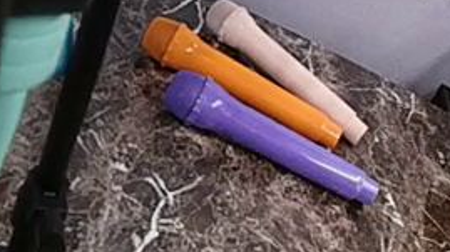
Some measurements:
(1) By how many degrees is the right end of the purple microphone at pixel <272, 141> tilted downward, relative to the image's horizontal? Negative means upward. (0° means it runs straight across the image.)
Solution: 29
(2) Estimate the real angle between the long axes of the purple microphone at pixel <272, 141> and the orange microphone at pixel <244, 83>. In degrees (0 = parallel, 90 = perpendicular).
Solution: 4 degrees
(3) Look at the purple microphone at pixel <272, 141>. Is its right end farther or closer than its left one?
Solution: Farther
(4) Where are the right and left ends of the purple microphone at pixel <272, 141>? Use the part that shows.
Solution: <374, 198> and <169, 85>
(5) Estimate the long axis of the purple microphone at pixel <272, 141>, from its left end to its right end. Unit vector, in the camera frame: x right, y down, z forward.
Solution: x=0.87, y=0.47, z=0.16
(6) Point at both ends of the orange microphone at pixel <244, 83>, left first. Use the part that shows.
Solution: <148, 27> and <338, 141>
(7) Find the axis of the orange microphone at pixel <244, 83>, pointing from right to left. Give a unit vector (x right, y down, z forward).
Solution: x=-0.86, y=-0.51, z=-0.11
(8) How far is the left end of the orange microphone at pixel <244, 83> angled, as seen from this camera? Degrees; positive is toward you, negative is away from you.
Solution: 6
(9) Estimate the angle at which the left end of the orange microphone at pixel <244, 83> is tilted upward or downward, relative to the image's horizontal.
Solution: 31 degrees upward
